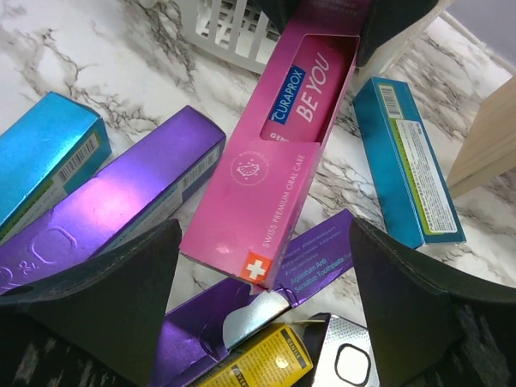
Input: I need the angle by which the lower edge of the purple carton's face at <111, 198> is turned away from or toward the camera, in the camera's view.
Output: toward by 22 degrees
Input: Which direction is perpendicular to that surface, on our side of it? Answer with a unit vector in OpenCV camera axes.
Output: (0.24, -0.39, -0.89)
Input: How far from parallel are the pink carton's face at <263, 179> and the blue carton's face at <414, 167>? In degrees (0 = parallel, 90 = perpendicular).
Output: 19 degrees
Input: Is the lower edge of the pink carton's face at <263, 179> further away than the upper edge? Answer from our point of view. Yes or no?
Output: no
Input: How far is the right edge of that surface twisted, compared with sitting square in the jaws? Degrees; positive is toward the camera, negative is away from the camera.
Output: 3
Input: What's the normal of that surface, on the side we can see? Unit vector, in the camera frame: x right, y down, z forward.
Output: (-0.10, -0.35, -0.93)
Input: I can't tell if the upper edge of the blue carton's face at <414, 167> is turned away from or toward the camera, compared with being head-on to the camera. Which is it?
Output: away
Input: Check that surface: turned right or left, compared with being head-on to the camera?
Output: right
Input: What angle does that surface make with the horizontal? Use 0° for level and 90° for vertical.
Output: 1 degree
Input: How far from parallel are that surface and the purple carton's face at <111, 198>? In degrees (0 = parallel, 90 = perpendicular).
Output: 2 degrees
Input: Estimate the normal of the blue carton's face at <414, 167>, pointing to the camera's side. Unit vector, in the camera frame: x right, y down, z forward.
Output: (0.22, -0.42, -0.88)
